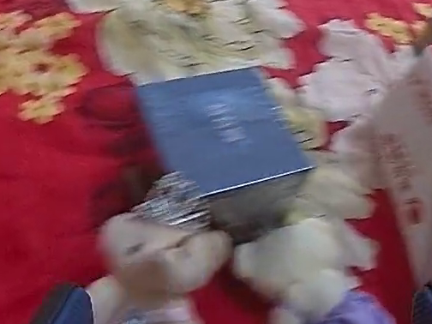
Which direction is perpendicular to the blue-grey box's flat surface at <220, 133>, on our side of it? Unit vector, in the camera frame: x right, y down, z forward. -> x=0.18, y=-0.56, z=-0.81
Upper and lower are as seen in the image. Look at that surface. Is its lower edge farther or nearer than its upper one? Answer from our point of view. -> Nearer.
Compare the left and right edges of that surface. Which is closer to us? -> Left.
